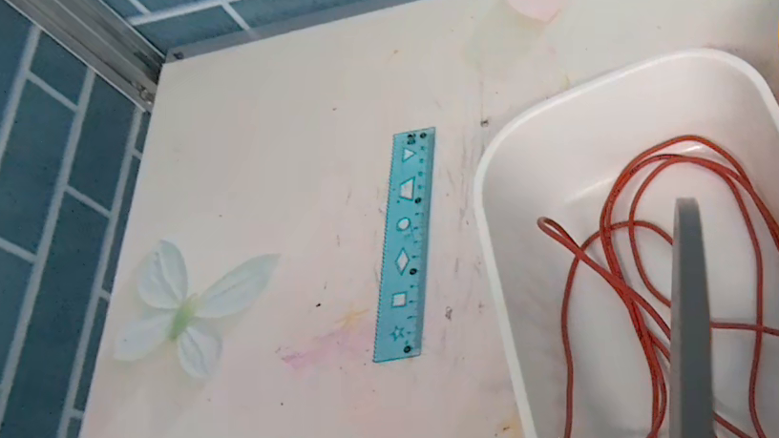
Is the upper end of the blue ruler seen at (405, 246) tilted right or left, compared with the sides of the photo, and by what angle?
5° right

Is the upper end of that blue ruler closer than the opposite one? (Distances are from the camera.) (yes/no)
No

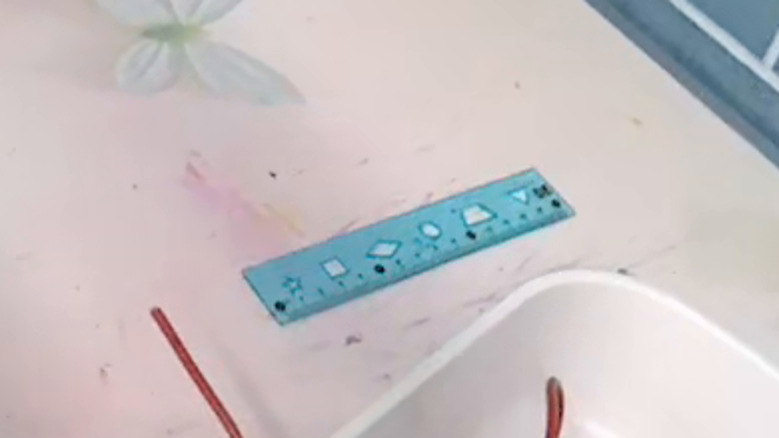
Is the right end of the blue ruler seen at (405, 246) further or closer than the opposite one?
Further

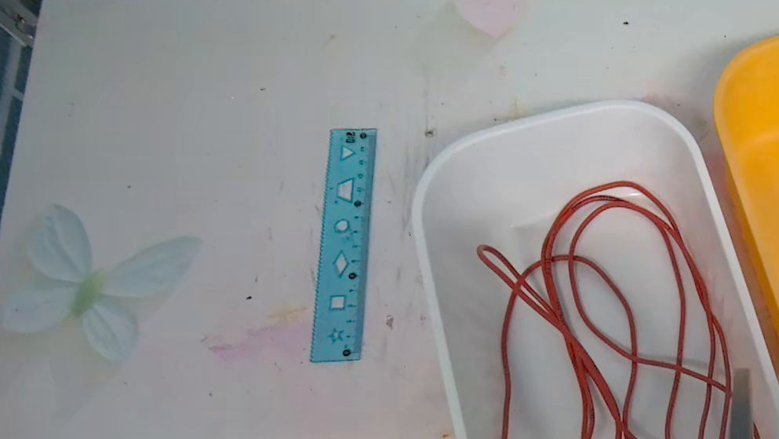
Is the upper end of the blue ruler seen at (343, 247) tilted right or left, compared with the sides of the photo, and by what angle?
3° right

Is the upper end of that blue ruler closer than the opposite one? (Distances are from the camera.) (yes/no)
No

